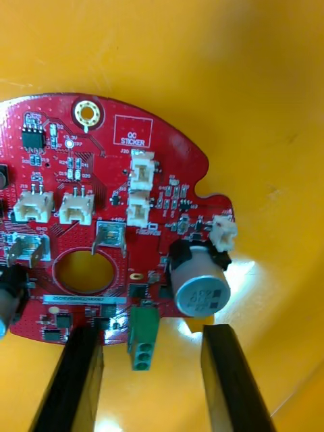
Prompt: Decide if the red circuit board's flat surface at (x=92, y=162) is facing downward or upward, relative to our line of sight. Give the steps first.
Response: Normal (right, down, forward): (0.13, 0.45, -0.89)
Result: downward

